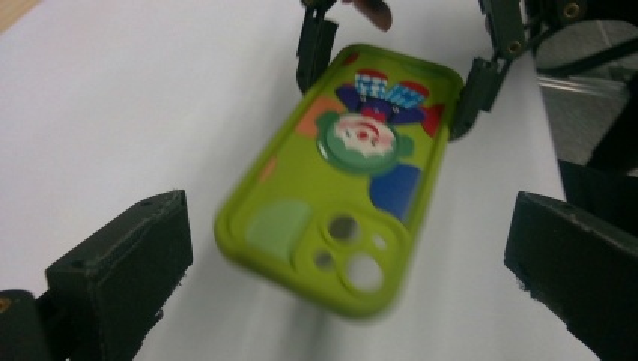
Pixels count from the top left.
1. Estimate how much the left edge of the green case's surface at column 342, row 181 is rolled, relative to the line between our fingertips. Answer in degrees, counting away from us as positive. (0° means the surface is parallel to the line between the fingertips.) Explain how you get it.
Normal (right, down, forward): [0.05, -0.60, -0.80]
Line between the fingertips: [1.00, 0.01, 0.00]
Result: -3
